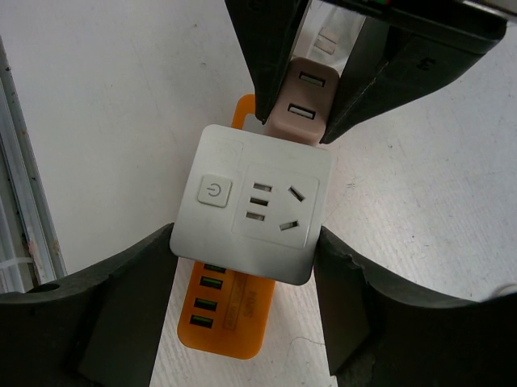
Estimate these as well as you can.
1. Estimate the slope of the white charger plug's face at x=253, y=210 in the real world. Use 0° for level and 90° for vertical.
3 degrees
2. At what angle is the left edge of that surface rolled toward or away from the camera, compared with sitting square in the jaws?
Toward by 1 degree
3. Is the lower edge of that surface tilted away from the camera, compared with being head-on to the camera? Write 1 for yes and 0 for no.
0
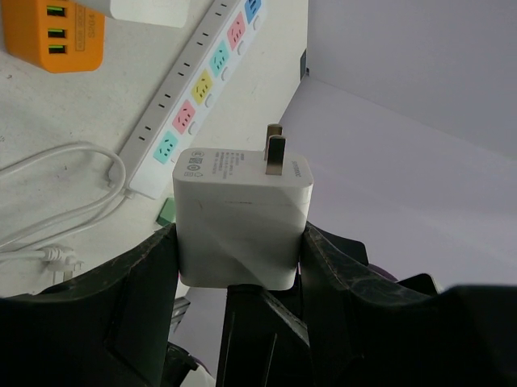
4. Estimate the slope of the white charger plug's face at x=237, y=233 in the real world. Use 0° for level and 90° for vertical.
64 degrees
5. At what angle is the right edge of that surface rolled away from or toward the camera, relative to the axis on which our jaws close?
Away by 2 degrees
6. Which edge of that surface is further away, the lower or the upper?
Lower
